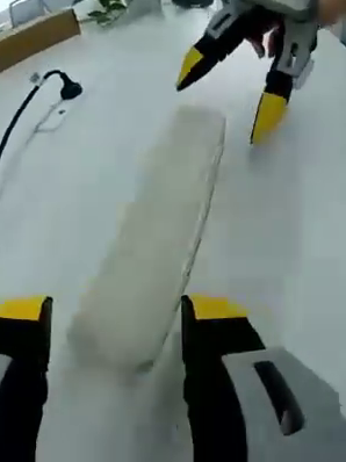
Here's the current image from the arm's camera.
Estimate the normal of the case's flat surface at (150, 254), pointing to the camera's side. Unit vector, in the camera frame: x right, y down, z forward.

x=-0.07, y=-0.44, z=-0.90

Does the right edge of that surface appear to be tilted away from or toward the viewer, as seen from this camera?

toward

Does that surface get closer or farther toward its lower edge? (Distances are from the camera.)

closer

